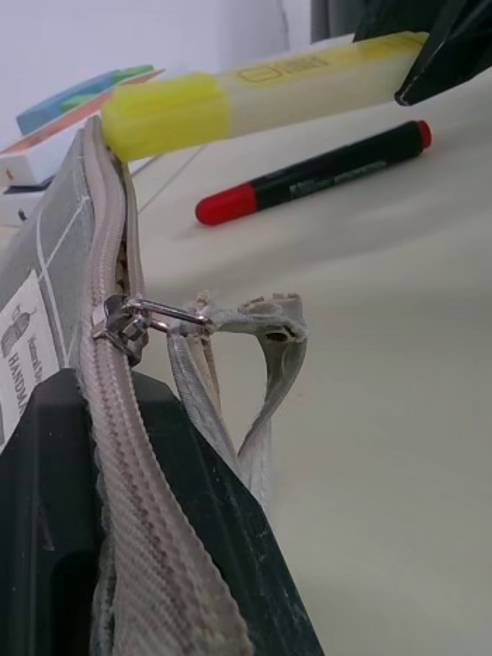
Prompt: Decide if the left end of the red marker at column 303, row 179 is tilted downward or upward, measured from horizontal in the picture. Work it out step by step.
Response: Ends: left column 197, row 217; right column 431, row 134
Result: Down.

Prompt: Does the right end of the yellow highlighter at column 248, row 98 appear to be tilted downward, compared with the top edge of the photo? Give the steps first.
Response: Ends: right column 425, row 59; left column 103, row 131
Result: No.

